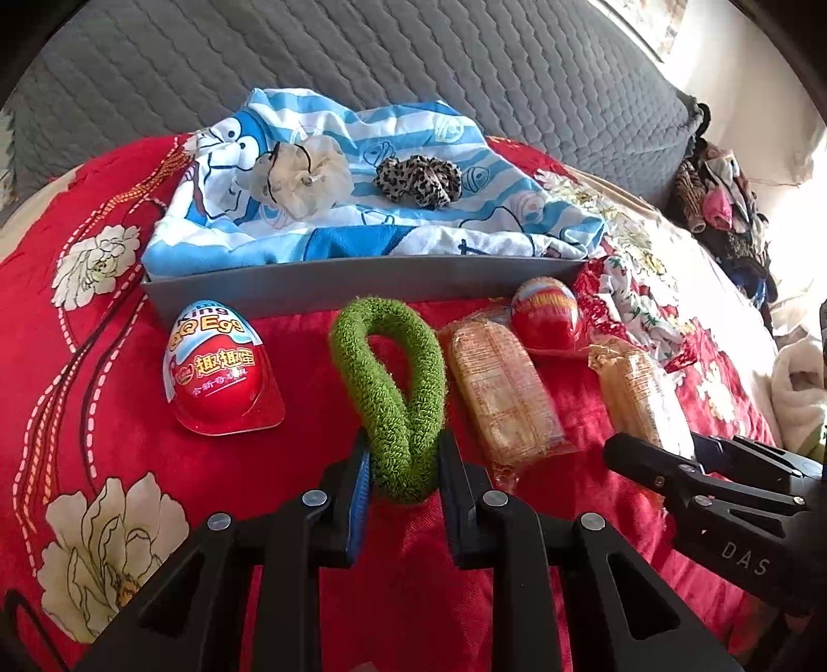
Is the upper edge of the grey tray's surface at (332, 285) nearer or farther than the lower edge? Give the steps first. Normal (right, down, forward): x=0.28, y=0.79, z=-0.54
Result: Nearer.
